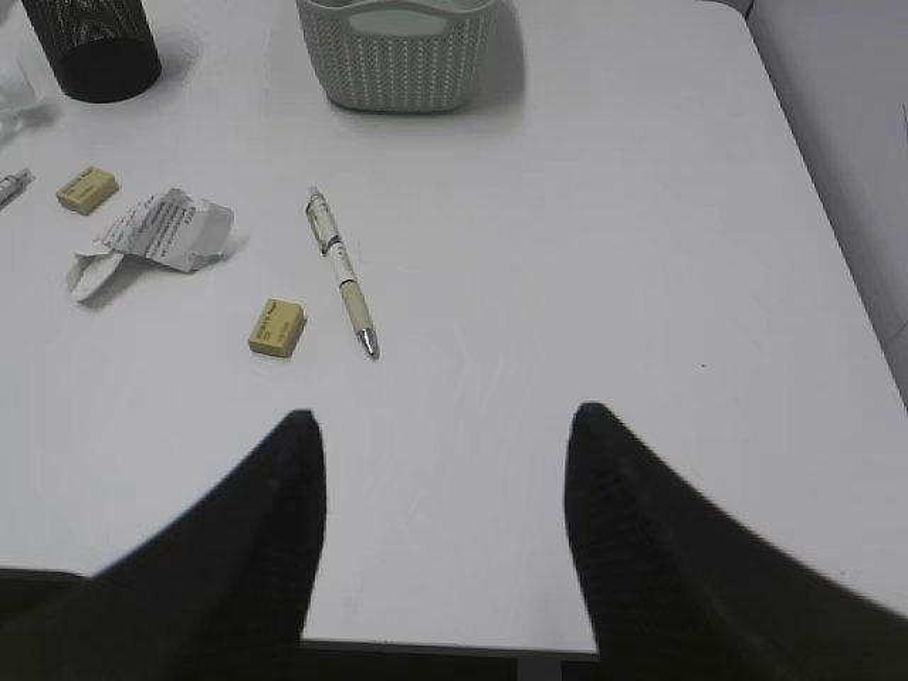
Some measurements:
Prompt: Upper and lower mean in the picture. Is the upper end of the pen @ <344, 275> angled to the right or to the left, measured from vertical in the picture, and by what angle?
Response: left by 21 degrees

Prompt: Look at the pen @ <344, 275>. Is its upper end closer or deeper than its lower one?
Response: deeper

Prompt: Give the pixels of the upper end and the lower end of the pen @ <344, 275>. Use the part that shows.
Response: <309, 188> and <376, 359>

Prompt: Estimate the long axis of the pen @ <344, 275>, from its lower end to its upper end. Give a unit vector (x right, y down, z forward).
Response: [-0.36, -0.76, 0.54]

